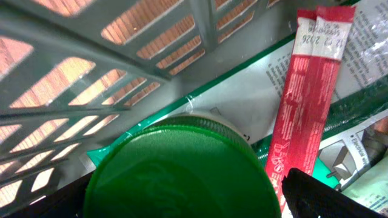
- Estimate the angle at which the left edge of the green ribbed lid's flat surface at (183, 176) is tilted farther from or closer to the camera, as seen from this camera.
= farther by 8°
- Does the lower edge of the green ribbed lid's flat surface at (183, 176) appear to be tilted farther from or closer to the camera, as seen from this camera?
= farther
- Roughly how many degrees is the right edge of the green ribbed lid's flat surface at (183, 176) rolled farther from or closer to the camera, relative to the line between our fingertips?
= closer by 4°
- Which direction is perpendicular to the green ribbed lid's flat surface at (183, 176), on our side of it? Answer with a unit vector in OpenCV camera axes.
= x=-0.07, y=0.12, z=-0.99
